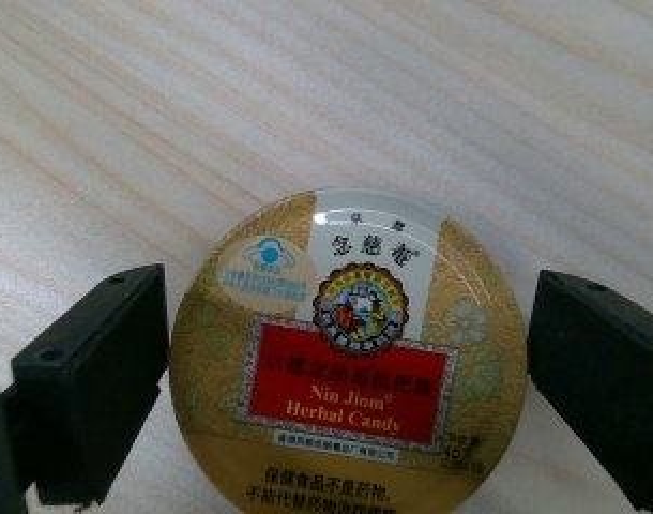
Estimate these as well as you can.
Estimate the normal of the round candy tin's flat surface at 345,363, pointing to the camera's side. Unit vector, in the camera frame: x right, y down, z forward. (0.05, 0.00, -1.00)
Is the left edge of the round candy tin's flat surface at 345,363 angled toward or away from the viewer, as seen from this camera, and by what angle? 5° toward the viewer
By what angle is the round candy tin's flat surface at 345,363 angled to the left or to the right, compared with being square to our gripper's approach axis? 1° to the left
